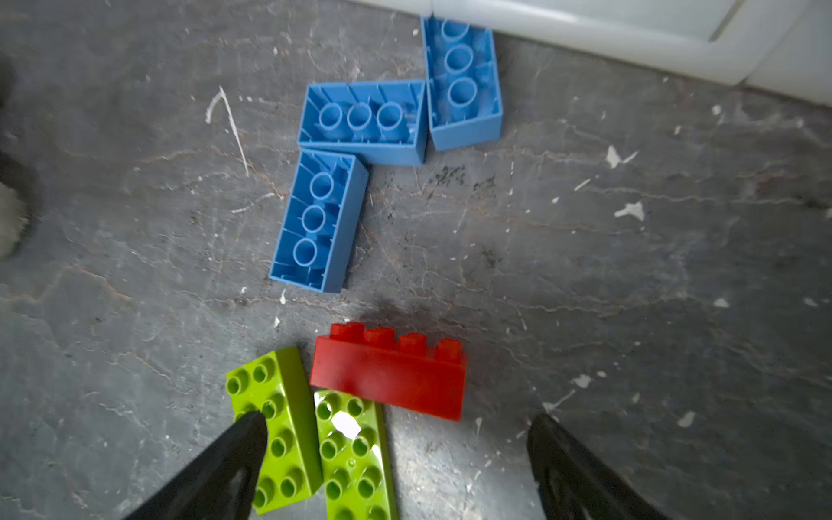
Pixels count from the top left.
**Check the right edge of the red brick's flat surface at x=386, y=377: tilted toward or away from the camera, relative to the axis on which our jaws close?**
Toward.

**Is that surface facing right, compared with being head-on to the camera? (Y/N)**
N

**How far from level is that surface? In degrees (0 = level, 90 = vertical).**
1°.

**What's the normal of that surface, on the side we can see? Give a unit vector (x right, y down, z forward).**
(-0.20, -0.11, -0.97)

